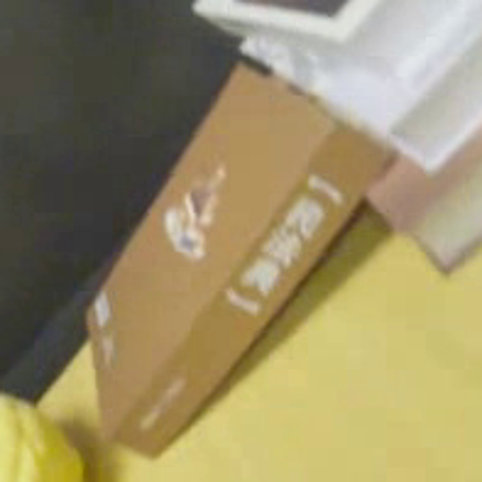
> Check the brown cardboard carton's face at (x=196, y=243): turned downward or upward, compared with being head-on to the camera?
Upward
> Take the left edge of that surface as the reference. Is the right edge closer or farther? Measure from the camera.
Closer
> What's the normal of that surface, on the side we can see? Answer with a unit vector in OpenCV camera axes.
[-0.81, -0.43, -0.40]
